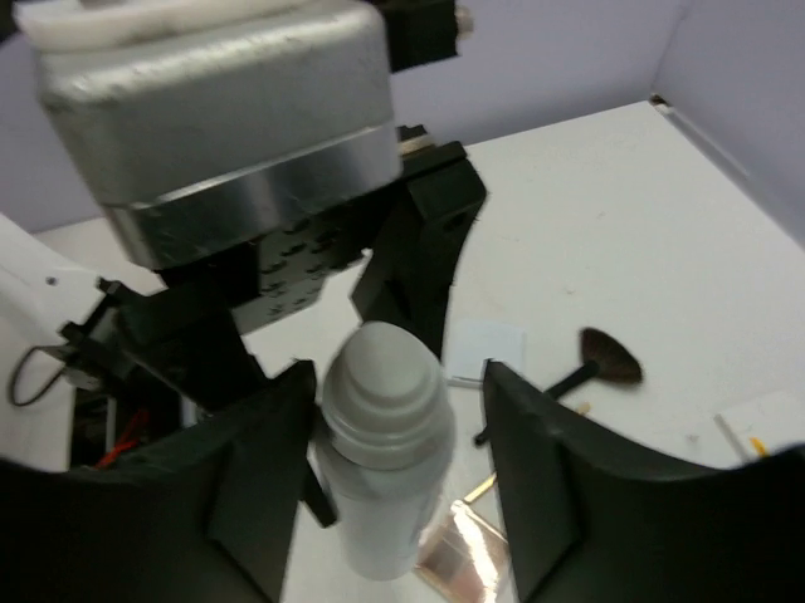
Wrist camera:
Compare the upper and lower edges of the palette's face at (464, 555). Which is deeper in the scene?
The upper edge.

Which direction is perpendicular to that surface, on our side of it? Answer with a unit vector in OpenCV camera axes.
(-0.03, -0.60, -0.80)

